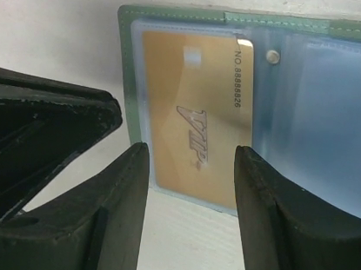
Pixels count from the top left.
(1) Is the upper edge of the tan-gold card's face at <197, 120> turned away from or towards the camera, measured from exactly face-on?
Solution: towards
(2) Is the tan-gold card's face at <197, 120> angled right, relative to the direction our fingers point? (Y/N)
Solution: N
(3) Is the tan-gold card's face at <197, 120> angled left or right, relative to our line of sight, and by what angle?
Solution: 32° left
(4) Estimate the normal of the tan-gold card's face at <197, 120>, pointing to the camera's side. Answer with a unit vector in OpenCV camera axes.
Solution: (-0.52, 0.42, -0.74)
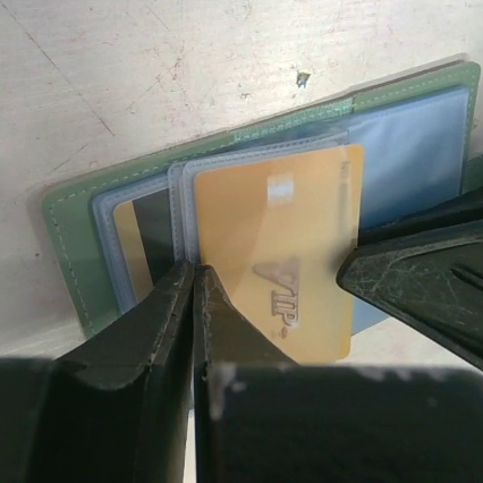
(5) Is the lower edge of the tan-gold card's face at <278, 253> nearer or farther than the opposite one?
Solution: farther
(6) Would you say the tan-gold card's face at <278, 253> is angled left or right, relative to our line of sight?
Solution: right
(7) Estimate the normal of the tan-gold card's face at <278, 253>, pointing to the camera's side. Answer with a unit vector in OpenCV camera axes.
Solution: (0.41, 0.37, -0.83)
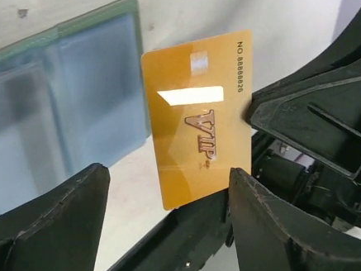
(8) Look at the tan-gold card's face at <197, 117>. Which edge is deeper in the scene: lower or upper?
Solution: lower
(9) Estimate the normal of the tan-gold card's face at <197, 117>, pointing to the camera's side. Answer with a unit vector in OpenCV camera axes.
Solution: (0.26, 0.41, -0.87)
